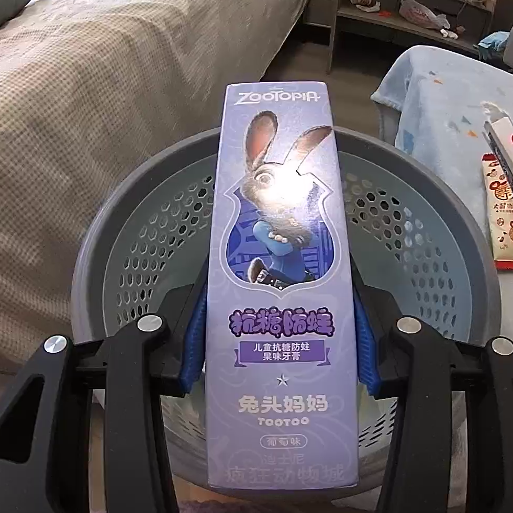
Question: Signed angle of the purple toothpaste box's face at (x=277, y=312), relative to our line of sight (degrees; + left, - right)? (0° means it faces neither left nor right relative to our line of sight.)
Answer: 0

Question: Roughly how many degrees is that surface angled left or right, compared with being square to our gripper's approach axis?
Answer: 1° left

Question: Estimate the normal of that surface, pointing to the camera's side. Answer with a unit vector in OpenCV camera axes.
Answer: (-0.06, -0.30, -0.95)

